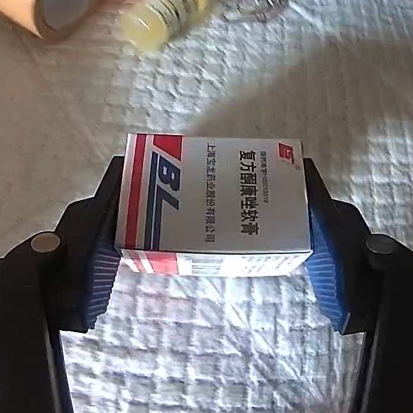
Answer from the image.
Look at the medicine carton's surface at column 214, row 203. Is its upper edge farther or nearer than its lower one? farther
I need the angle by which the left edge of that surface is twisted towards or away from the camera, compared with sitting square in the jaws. 2° towards
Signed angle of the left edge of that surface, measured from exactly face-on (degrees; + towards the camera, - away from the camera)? 4
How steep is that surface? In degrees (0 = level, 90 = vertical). 4°
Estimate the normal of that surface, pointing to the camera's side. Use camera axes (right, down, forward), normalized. [0.05, -0.30, -0.95]
